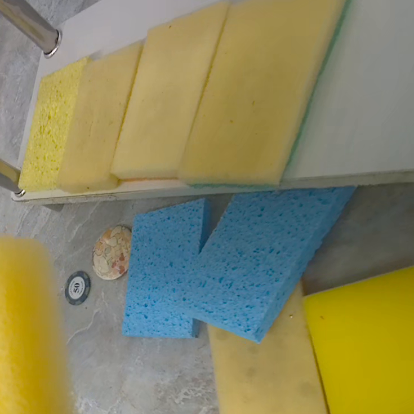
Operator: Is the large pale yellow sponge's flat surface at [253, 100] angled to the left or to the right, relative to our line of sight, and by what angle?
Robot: left by 28 deg
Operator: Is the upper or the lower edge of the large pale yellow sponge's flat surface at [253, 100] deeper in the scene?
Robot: upper
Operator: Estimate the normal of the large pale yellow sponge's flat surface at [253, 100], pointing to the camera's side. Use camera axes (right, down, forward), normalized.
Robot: (-0.45, -0.34, -0.82)
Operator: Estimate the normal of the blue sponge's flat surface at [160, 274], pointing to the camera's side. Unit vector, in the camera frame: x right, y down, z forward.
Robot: (-0.43, -0.35, -0.83)
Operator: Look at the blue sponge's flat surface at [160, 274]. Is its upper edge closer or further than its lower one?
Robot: further
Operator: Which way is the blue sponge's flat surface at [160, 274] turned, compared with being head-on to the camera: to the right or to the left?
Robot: left
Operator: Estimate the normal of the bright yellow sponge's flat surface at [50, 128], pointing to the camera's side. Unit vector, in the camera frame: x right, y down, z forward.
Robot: (-0.44, -0.35, -0.83)
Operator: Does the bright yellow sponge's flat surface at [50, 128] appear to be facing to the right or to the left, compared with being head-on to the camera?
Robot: left
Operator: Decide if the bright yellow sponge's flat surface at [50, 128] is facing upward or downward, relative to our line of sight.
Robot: up
